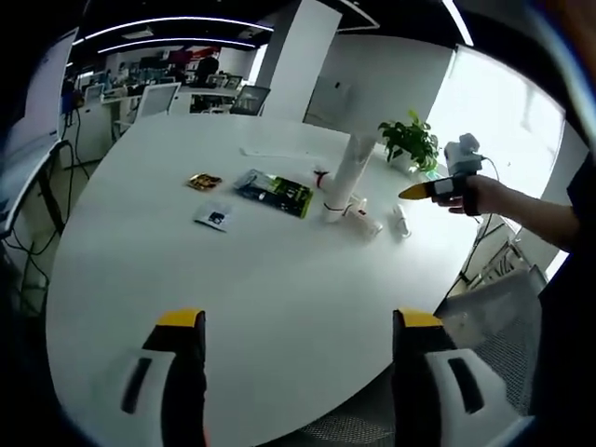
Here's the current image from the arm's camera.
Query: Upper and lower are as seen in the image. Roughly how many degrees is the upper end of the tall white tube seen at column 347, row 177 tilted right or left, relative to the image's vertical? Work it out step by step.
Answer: Ends: upper column 367, row 133; lower column 326, row 221
Result: Right by 25°
